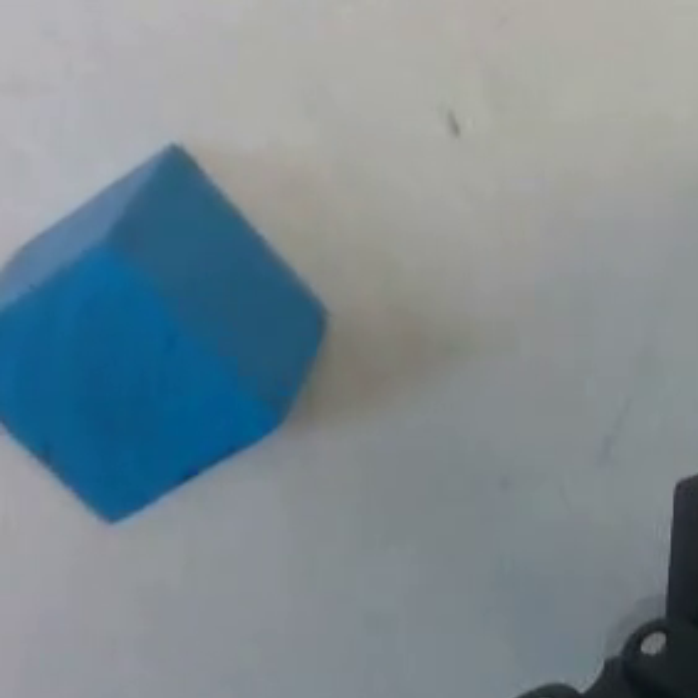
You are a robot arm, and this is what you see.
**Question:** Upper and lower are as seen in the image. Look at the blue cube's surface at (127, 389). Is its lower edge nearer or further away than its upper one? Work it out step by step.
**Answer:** Normal (right, down, forward): x=-0.20, y=0.47, z=-0.86
Result: further away

